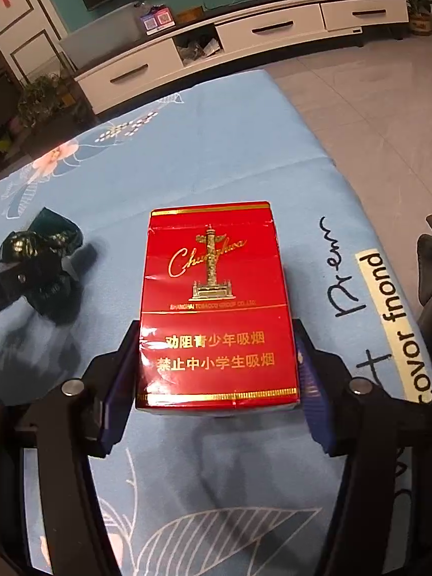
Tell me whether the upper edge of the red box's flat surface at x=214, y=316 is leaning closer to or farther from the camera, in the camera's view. Farther from the camera
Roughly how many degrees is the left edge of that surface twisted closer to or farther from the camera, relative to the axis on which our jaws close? Farther from the camera by 4 degrees
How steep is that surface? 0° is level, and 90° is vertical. 15 degrees
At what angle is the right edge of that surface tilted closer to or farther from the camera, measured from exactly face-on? Closer to the camera by 5 degrees
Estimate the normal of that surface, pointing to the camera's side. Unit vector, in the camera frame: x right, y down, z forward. x=-0.07, y=-0.46, z=-0.88
